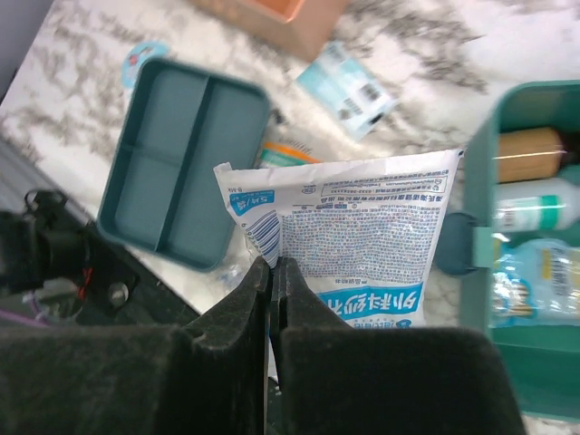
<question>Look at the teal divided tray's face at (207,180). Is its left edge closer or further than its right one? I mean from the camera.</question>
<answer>Further</answer>
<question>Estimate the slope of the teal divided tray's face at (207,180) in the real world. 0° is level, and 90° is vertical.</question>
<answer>8 degrees</answer>
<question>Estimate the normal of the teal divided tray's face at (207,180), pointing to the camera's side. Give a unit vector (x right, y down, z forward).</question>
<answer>[-0.14, 0.05, -0.99]</answer>
